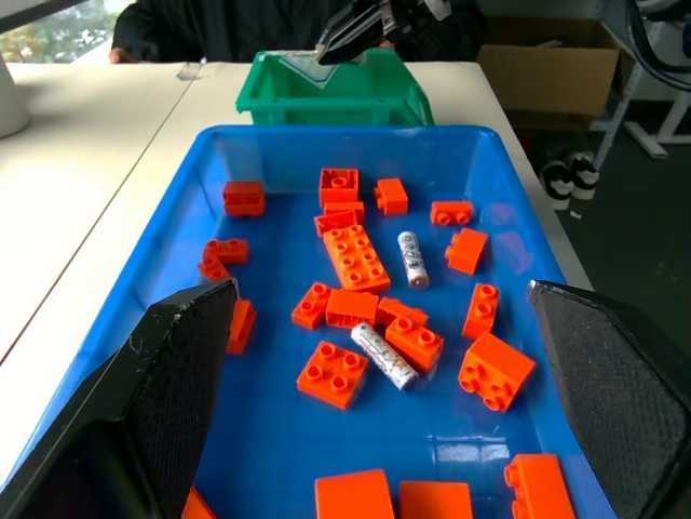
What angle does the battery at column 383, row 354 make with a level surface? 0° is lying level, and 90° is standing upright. 3°.
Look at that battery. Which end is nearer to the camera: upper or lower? Lower.
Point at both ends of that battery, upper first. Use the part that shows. column 356, row 325 and column 411, row 385
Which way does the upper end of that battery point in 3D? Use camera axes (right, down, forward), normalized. [-0.59, -0.58, 0.56]
